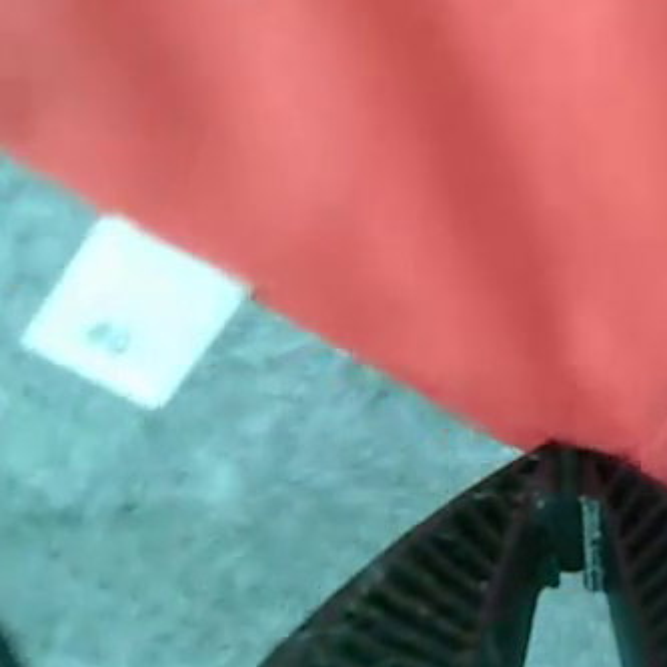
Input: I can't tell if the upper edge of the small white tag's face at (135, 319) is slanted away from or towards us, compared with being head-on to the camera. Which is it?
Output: towards us
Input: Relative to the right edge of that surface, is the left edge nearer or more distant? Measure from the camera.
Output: more distant
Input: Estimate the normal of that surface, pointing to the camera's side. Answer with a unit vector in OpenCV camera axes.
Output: (-0.30, 0.43, -0.85)
